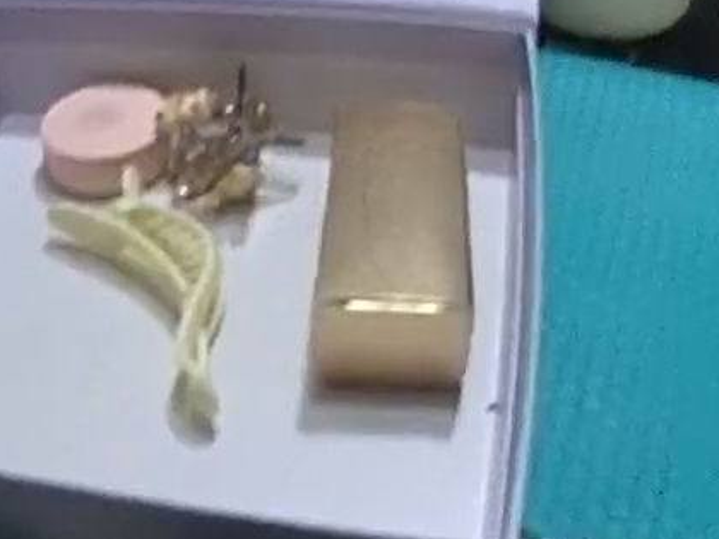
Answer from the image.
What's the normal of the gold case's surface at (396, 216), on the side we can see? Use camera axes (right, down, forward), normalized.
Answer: (-0.01, -0.73, -0.69)
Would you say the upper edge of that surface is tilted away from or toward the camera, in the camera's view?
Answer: away
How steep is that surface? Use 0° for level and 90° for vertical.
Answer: 1 deg
